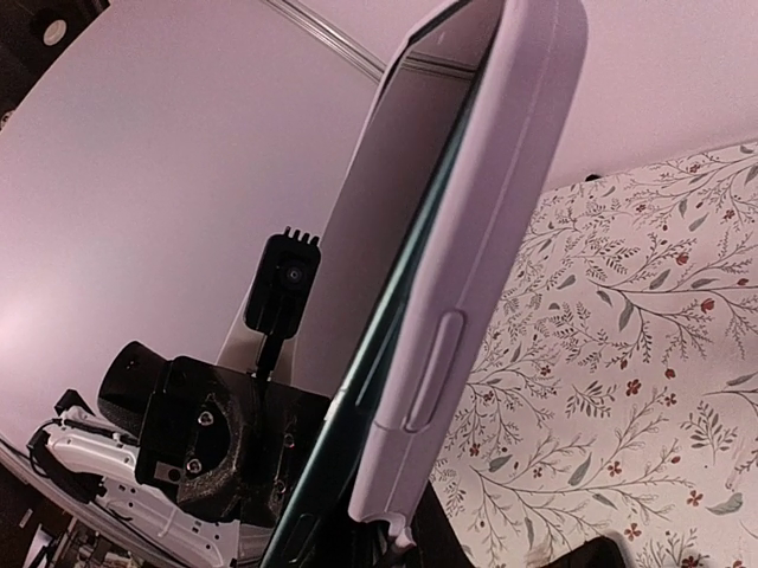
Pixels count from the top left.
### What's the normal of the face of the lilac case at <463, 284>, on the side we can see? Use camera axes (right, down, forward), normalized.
[0.12, 0.26, -0.96]

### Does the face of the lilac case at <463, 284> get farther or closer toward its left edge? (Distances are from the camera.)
Closer

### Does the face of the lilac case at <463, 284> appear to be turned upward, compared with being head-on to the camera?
No

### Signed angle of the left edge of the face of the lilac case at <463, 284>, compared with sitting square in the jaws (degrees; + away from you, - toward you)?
-7

